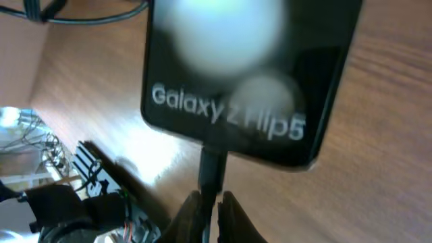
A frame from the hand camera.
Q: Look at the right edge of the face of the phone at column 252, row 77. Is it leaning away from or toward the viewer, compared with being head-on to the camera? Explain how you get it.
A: Normal (right, down, forward): x=-0.38, y=0.12, z=-0.92
Result: Toward.
